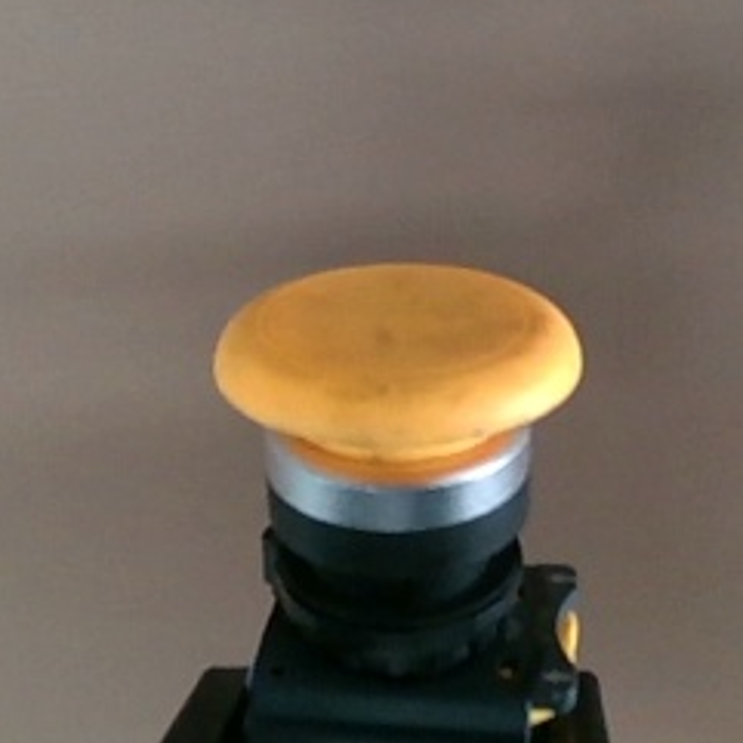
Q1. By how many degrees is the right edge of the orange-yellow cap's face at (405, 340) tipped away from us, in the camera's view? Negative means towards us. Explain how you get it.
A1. Normal (right, down, forward): [-0.04, -0.85, -0.52]
Result: -2

